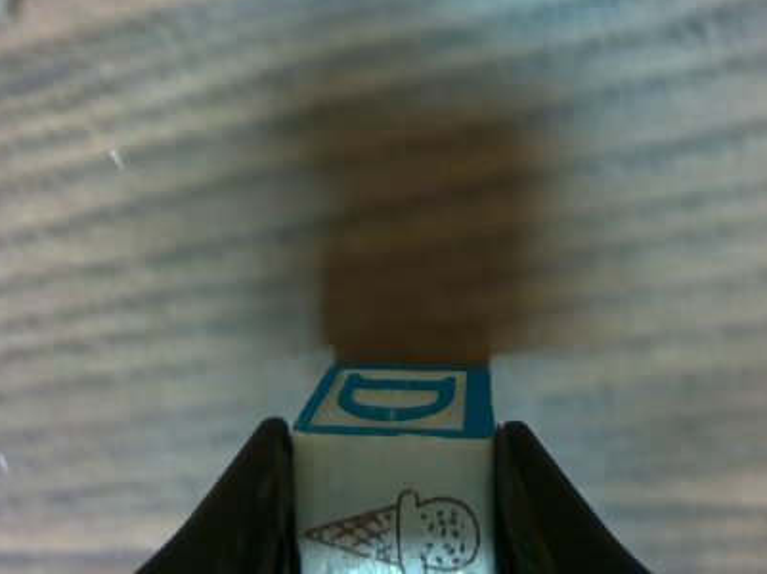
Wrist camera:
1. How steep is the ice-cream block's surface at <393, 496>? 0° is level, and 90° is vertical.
10 degrees.
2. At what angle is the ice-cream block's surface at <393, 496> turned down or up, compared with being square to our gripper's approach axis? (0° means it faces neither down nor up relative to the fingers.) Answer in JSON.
{"direction": "up", "degrees": 24}
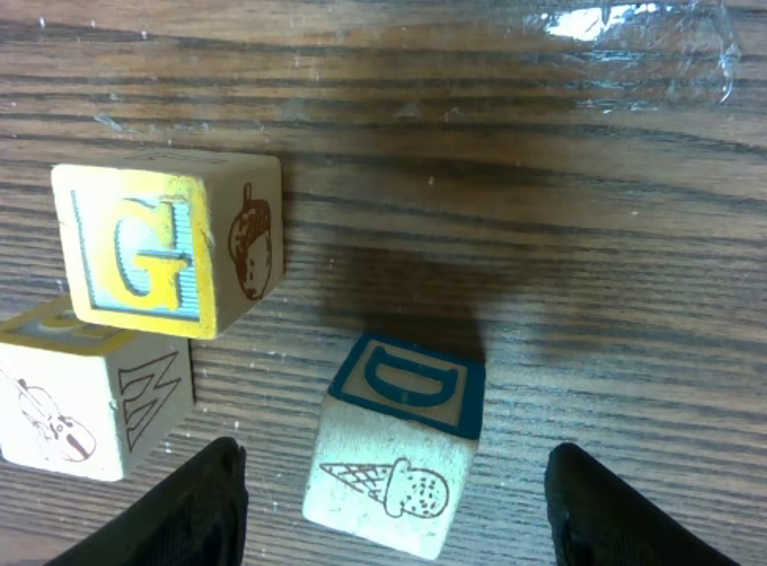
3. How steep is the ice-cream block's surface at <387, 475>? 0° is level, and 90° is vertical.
5 degrees.
